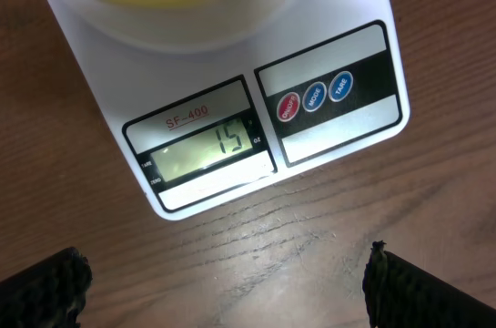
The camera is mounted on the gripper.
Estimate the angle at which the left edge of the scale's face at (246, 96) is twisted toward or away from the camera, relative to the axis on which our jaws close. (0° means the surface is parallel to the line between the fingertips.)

4° toward the camera

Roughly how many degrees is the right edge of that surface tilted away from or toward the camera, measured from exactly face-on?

7° away from the camera

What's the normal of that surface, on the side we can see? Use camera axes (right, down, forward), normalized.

(0.12, 0.31, -0.94)

